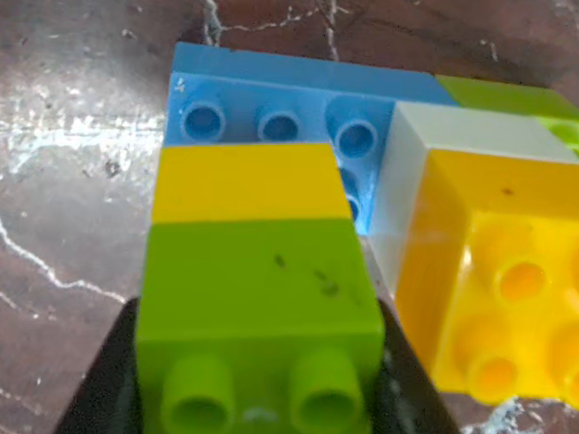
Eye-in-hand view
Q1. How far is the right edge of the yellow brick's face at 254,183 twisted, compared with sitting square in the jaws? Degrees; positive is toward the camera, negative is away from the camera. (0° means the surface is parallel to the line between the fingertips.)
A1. 1

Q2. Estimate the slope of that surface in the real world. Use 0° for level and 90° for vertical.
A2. 82 deg

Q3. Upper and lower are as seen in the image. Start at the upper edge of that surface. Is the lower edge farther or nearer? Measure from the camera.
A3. Nearer

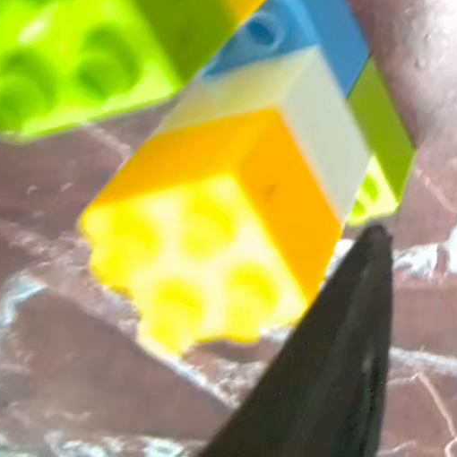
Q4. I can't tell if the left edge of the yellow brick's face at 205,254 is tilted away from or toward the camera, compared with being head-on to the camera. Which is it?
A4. Away

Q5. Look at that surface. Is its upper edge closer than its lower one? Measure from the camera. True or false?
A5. True

